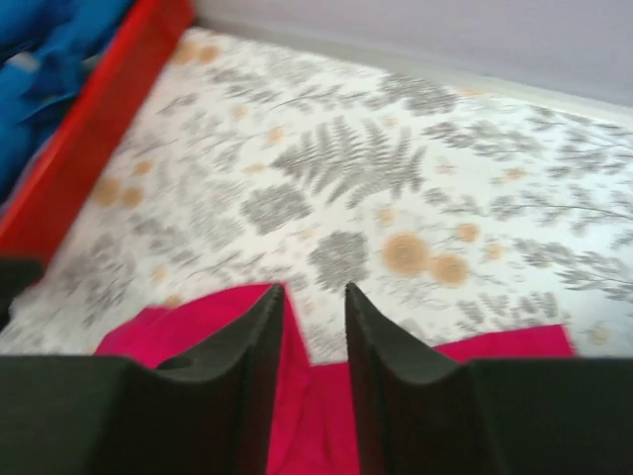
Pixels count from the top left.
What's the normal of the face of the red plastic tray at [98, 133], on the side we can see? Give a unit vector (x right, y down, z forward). [0.90, 0.42, -0.14]
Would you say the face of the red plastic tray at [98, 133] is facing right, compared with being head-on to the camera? yep
